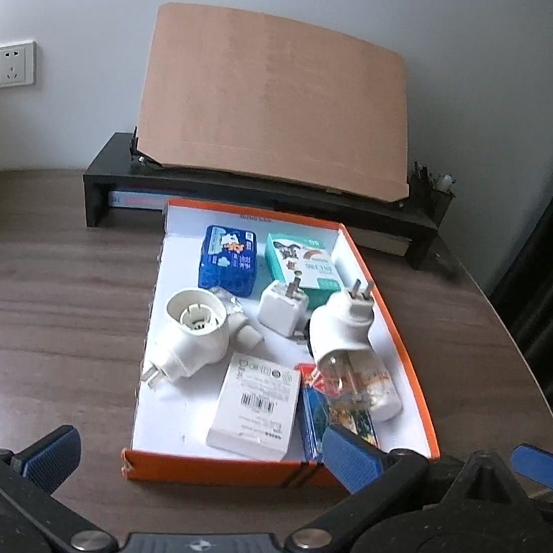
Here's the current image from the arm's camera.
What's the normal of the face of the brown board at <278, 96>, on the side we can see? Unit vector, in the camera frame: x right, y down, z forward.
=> x=0.25, y=0.06, z=-0.97
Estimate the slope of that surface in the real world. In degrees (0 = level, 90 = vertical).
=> 56°
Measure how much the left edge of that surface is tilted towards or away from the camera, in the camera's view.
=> towards the camera by 16°
